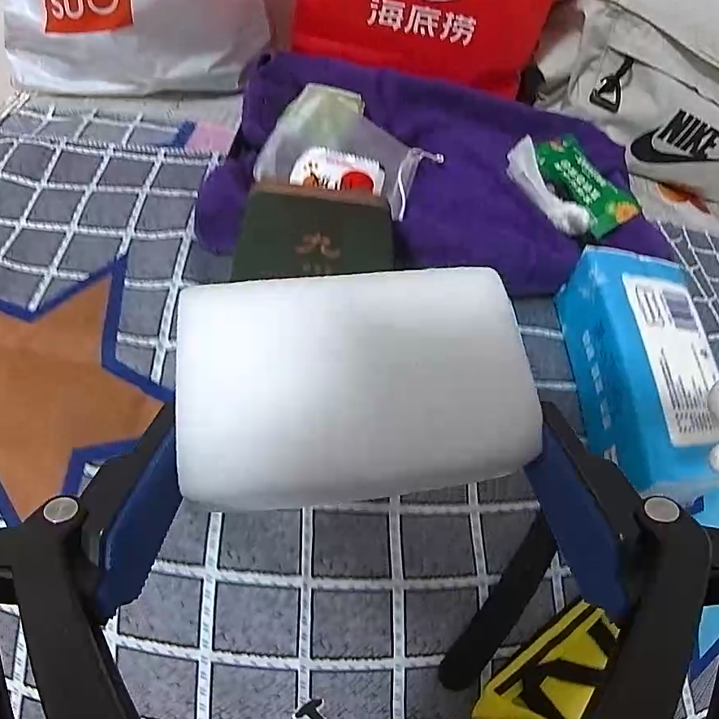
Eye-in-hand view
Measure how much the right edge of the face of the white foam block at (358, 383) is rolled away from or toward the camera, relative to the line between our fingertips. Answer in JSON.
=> {"direction": "away", "degrees": 5}
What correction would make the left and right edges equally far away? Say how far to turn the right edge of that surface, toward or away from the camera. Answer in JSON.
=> {"turn": "toward", "degrees": 6}
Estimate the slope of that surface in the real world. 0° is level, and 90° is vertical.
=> 9°
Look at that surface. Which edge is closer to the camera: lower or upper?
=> Lower
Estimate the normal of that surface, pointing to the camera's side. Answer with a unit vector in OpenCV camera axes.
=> (0.11, -0.39, -0.91)
